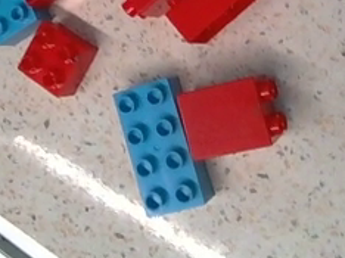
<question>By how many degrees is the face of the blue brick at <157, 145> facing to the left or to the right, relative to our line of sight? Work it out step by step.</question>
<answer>Normal (right, down, forward): (-0.29, 0.11, -0.95)
Result: 19 deg left.</answer>
